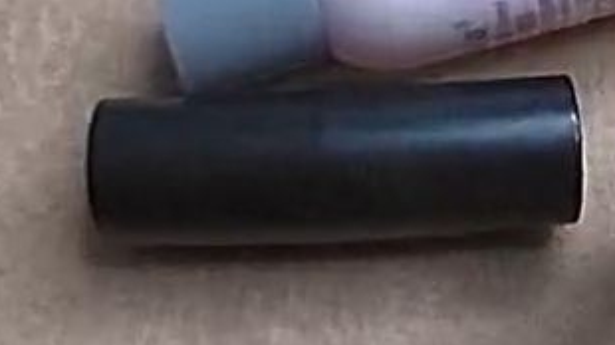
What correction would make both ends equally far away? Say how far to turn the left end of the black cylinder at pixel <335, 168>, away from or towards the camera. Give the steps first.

Ends: left <87, 170>; right <582, 155>
Axis, right to left (right, down, forward): [-1.00, 0.02, 0.09]
Result: Turn it towards the camera by 4°.

